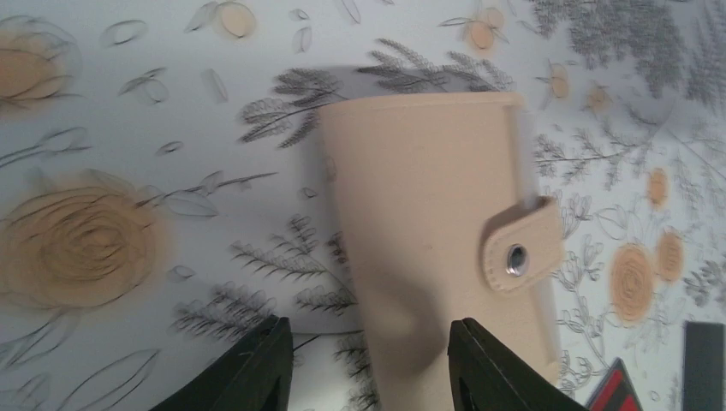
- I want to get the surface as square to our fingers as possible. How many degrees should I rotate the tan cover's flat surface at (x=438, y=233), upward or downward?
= Turn it 25° down
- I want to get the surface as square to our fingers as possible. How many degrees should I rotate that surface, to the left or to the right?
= Turn it 28° left
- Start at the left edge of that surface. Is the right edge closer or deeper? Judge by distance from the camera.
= Deeper
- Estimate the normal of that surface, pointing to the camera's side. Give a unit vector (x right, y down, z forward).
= (0.41, -0.01, -0.91)
